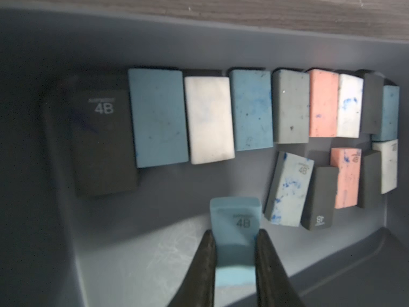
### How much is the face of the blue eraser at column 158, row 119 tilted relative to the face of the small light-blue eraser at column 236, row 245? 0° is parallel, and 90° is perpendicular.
19°

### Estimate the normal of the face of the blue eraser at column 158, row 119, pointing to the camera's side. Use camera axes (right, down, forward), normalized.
x=0.21, y=0.15, z=-0.97

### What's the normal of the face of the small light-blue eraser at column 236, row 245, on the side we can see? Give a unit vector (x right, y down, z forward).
x=-0.10, y=0.26, z=-0.96

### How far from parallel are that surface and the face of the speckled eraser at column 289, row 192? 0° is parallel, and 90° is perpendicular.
20°

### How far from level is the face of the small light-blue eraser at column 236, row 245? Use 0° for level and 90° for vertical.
20°

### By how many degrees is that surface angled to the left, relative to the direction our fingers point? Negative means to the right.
-3

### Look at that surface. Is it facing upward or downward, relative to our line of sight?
down

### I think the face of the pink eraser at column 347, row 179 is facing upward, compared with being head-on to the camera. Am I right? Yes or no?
no

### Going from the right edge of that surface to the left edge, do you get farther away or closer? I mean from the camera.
closer

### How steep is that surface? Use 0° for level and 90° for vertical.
1°

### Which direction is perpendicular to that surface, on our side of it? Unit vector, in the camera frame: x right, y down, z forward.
x=0.22, y=0.16, z=-0.96

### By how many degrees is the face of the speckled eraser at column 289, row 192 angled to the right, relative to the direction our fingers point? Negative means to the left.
23

